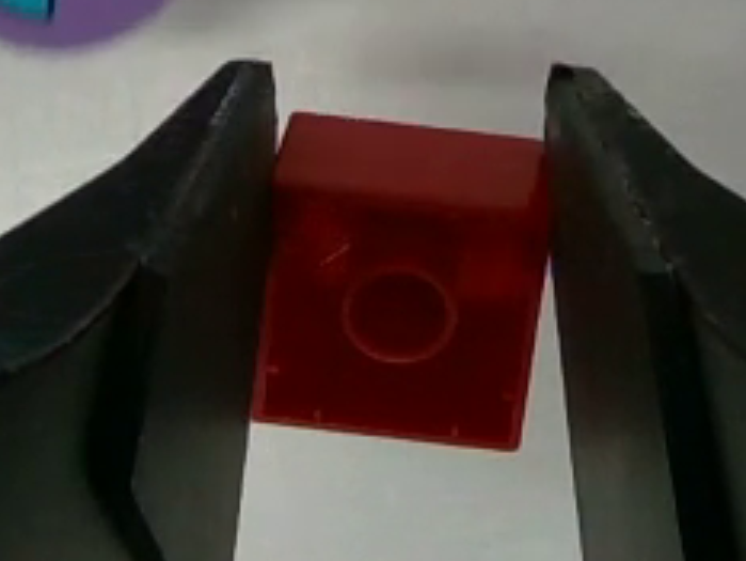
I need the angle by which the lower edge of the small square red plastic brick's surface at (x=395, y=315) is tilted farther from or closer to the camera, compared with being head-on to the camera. 30° farther from the camera.
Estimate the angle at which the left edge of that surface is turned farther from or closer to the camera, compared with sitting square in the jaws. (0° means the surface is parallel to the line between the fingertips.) 5° farther from the camera.
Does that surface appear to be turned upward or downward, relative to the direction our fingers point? Upward.
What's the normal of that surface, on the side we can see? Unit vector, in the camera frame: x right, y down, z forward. x=-0.14, y=0.47, z=-0.87
